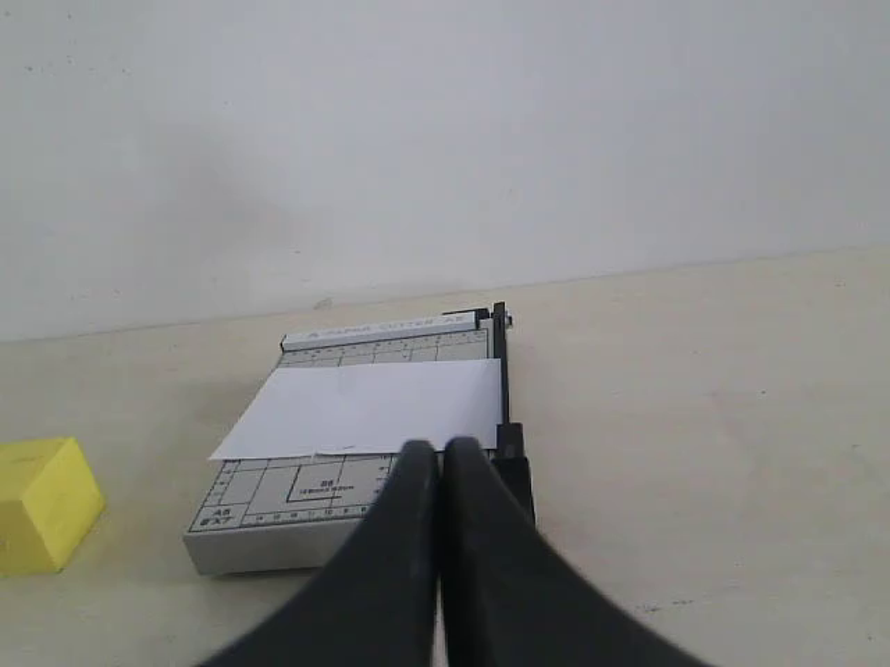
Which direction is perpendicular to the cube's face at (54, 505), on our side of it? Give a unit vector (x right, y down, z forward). x=0.99, y=-0.11, z=-0.09
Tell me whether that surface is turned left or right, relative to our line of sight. right
